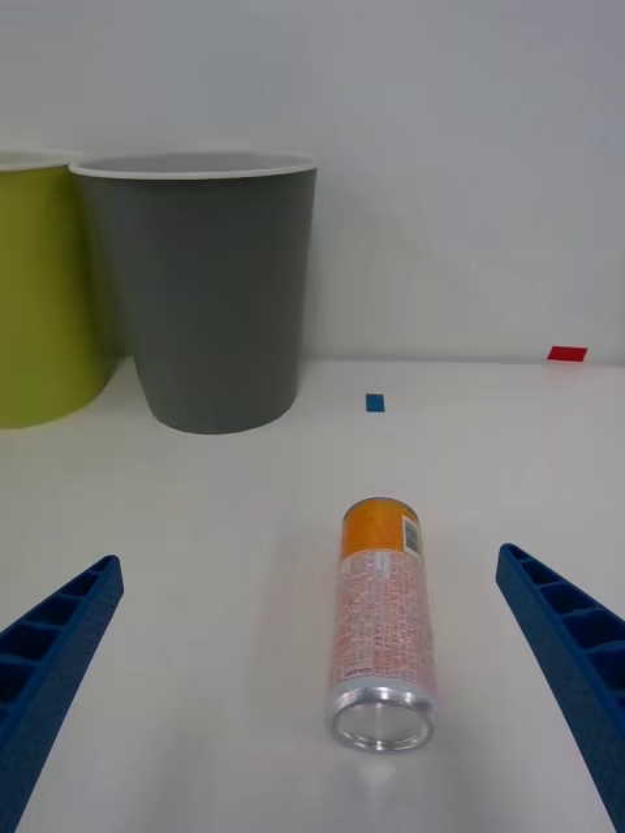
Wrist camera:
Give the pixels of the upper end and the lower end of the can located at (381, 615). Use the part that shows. (378, 497) and (385, 751)
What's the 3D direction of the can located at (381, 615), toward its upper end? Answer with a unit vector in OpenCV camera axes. x=0.08, y=-0.57, z=0.82
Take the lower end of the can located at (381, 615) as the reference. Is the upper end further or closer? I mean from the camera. further
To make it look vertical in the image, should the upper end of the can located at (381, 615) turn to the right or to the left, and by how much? turn it 2° right
